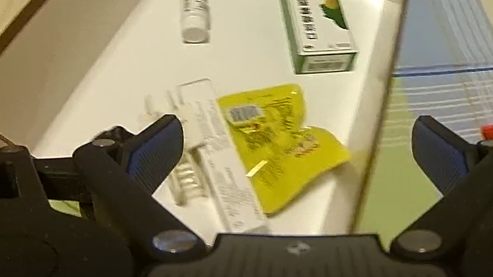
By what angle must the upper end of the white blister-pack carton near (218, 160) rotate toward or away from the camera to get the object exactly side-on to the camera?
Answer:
turn it 21° toward the camera
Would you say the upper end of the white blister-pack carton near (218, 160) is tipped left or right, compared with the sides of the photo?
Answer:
left
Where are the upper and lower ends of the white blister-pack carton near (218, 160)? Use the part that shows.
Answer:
(190, 81) and (249, 237)
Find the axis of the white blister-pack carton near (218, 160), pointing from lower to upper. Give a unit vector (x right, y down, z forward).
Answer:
(-0.35, -0.86, 0.37)
